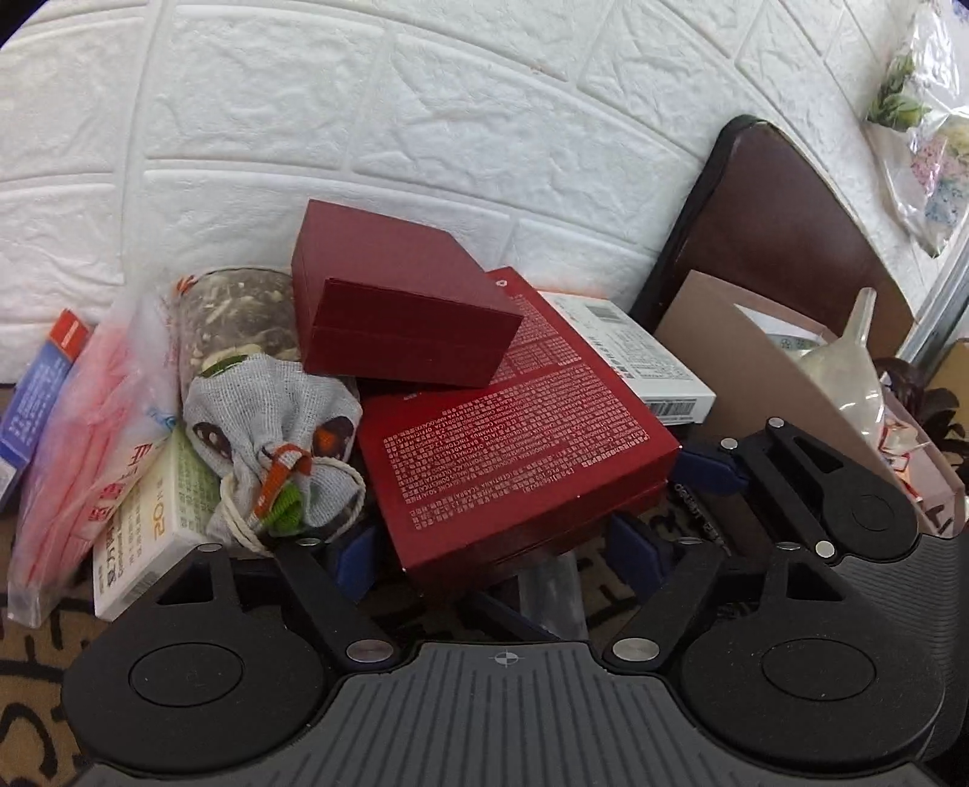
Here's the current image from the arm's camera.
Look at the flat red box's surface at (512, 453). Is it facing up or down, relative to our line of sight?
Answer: up
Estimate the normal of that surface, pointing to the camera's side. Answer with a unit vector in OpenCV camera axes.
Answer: (-0.03, -0.69, -0.73)
